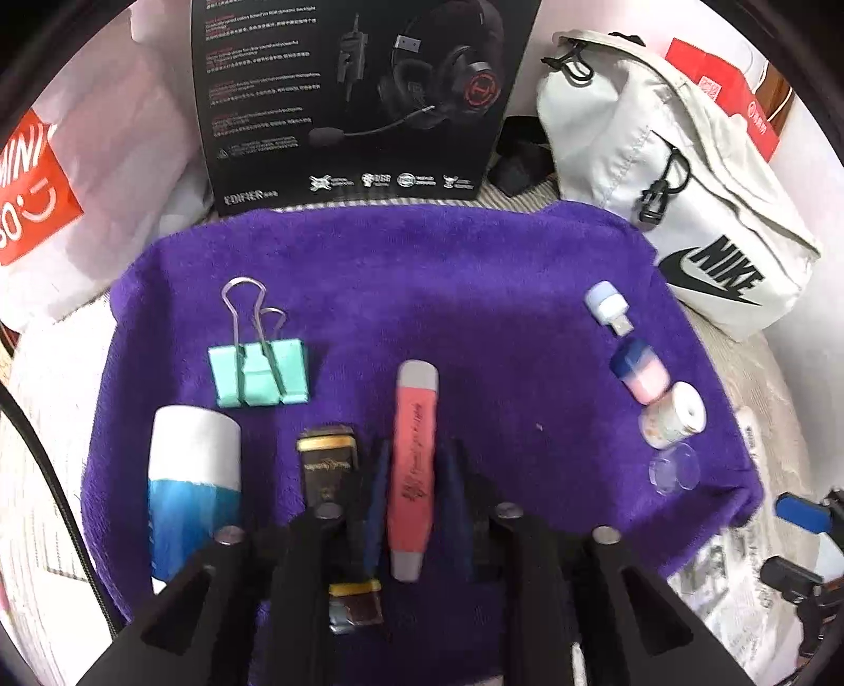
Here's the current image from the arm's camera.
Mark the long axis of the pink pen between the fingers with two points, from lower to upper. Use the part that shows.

x=405, y=582 and x=420, y=360

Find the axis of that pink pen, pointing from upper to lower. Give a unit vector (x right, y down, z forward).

(-0.05, 0.84, -0.54)

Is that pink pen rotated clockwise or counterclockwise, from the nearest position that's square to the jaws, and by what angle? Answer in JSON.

{"direction": "clockwise", "degrees": 5}

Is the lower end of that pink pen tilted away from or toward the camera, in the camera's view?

Toward.

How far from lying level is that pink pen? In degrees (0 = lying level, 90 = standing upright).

1 deg.

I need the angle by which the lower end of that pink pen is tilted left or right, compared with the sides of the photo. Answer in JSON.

{"direction": "left", "degrees": 4}

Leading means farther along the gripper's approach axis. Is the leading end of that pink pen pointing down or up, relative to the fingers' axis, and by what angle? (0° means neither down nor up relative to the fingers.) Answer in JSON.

{"direction": "up", "degrees": 46}

